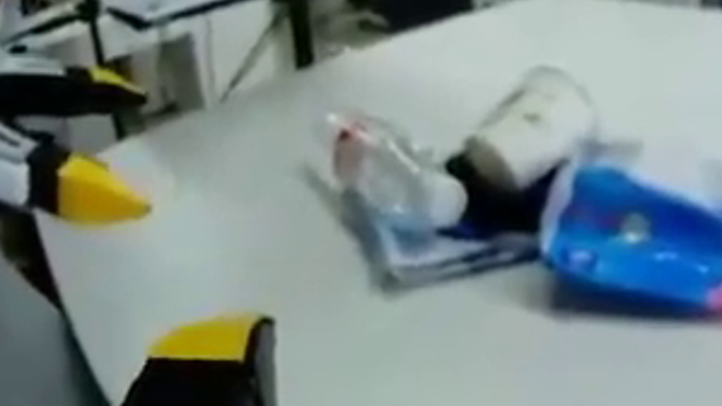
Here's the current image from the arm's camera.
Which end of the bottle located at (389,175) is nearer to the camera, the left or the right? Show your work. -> Ends: right (454,229); left (327,119)
Axis, left to right (right, down, forward): (0.57, 0.55, -0.61)
Result: right
